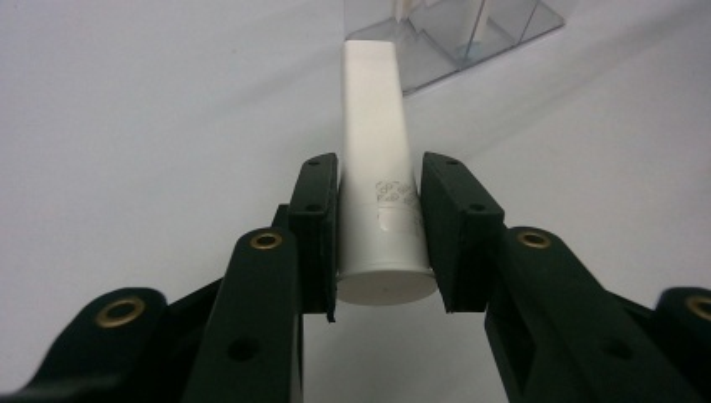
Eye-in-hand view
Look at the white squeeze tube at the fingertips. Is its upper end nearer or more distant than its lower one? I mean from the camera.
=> more distant
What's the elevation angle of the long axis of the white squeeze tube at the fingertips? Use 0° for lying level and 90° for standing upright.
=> 1°
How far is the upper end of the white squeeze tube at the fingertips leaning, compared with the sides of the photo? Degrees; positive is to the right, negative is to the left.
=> -2
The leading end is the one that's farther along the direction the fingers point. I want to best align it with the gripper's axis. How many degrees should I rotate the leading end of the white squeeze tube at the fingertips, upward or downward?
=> turn it down by 42°
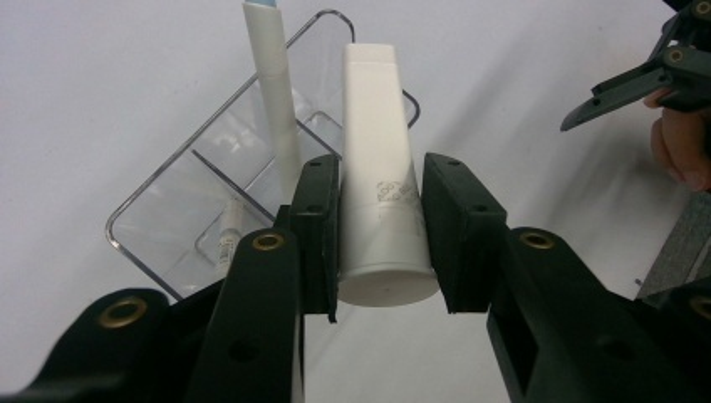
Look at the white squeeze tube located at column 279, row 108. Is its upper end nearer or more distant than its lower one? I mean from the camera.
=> nearer
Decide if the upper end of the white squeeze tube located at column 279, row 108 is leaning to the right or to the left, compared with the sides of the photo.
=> left
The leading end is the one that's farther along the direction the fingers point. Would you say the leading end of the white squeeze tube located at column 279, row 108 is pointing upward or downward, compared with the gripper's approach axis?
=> down
